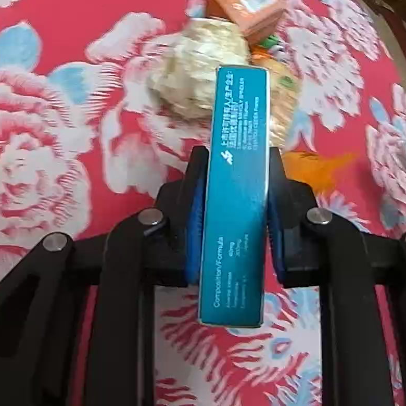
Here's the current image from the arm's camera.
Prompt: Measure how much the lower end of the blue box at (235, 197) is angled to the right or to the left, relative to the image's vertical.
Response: 4° left

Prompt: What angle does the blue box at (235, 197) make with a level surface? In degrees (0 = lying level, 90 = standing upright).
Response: 8°

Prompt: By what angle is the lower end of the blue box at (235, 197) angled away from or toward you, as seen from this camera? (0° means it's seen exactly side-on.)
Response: 14° toward

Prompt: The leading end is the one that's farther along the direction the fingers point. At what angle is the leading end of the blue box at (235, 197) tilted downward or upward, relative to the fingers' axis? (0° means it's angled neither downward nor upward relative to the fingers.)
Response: 41° up

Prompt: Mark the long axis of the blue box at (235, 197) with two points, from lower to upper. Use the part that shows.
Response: (226, 326) and (245, 65)

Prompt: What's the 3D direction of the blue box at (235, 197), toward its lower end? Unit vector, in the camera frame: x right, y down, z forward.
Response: x=-0.11, y=0.98, z=-0.17

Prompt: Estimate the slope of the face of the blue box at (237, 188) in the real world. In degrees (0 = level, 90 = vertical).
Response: 29°

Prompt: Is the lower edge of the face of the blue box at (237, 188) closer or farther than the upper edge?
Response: closer

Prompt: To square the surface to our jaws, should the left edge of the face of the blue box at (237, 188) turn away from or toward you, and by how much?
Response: turn it 3° away from me

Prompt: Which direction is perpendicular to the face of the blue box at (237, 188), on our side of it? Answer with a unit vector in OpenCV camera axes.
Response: x=-0.05, y=-0.17, z=-0.98

